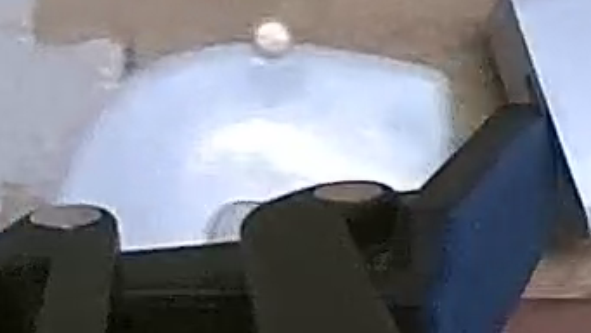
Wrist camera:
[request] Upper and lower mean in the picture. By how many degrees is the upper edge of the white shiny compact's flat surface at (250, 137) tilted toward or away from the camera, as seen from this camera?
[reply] away by 13°
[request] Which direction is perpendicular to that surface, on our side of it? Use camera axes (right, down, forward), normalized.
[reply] x=0.01, y=-0.21, z=-0.98
